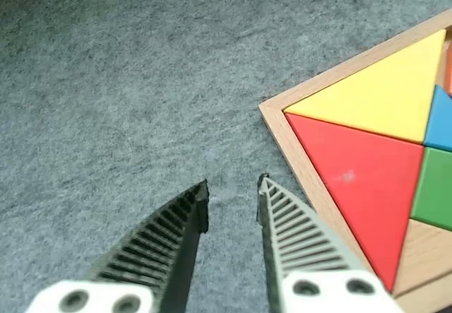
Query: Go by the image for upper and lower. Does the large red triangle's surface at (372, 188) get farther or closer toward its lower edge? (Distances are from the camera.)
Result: Closer.
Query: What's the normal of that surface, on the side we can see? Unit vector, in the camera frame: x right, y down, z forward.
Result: x=-0.26, y=-0.32, z=-0.91
